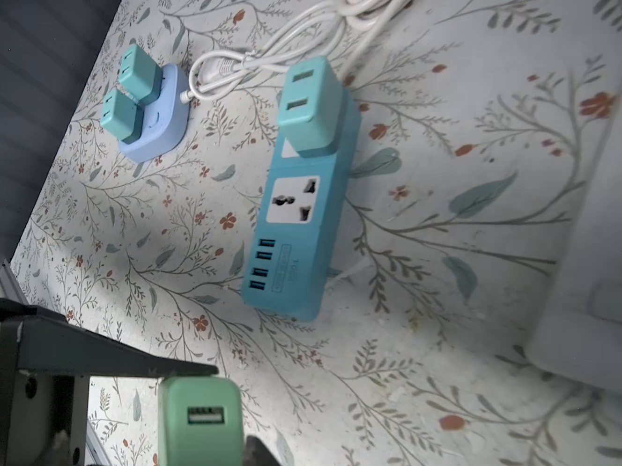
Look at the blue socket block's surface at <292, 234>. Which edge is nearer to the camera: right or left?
right
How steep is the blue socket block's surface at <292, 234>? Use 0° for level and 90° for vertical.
1 deg
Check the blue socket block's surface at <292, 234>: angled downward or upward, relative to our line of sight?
up
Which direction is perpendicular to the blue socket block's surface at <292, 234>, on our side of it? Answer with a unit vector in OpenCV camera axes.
[-0.32, -0.33, -0.89]
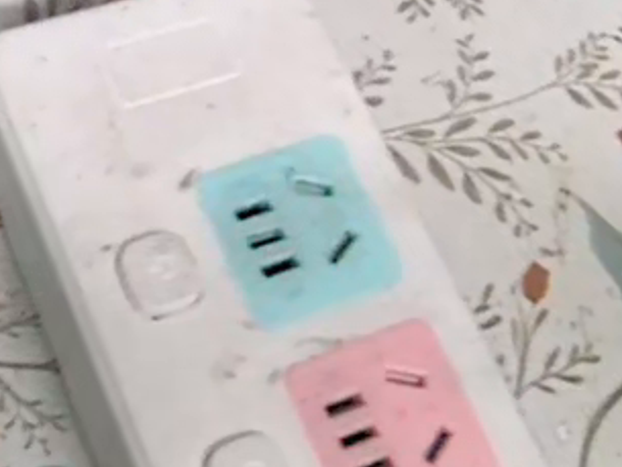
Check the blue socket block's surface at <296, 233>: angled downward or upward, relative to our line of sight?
up
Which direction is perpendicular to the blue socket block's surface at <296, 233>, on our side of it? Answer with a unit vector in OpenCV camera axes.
[0.27, -0.45, -0.85]
